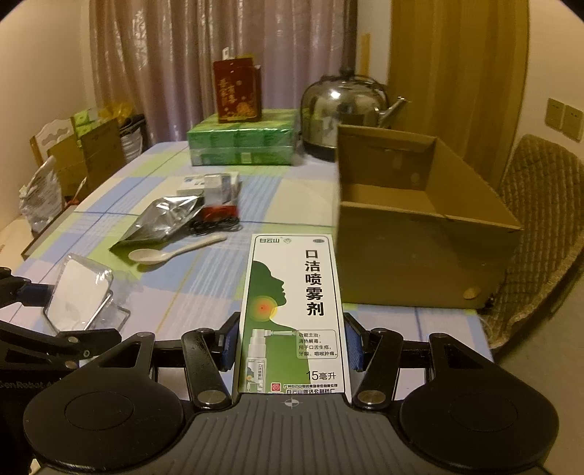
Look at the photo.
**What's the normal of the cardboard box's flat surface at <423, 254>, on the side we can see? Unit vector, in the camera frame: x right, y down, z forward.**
(-0.14, 0.58, -0.80)

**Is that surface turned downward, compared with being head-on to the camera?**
Yep.

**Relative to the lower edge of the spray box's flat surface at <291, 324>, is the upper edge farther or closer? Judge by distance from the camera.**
Farther.

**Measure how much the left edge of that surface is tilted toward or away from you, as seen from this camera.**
0 deg.

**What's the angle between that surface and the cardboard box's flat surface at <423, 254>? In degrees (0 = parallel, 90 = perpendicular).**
84 deg.

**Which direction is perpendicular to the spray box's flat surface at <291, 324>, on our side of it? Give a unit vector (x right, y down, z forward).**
(0.01, -0.74, -0.67)

